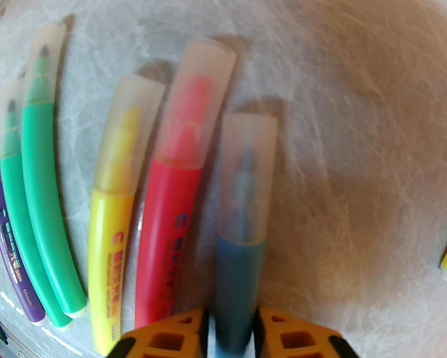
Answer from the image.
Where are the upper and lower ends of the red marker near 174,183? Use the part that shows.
215,41 and 148,330
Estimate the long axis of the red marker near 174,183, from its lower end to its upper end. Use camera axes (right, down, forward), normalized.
x=0.26, y=-0.96, z=-0.10
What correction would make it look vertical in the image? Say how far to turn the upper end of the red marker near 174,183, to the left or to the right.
Turn it 13 degrees to the left
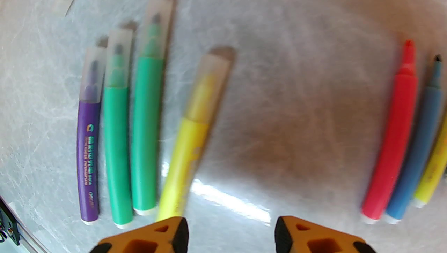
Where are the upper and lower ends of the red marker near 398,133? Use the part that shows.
409,39 and 367,223
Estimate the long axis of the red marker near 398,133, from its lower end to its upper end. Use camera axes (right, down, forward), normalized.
x=0.19, y=-0.97, z=-0.16
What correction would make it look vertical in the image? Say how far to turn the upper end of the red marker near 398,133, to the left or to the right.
Turn it 13 degrees to the left
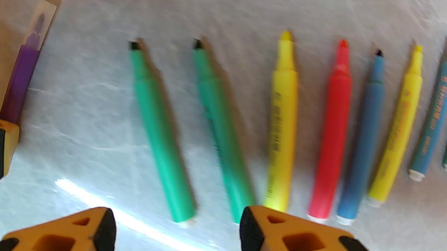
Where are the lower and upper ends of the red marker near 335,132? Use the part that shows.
316,222 and 341,39
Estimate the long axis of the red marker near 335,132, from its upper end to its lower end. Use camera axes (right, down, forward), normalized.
x=-0.14, y=0.99, z=0.02
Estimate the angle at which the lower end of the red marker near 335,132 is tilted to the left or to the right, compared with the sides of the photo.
8 degrees to the left
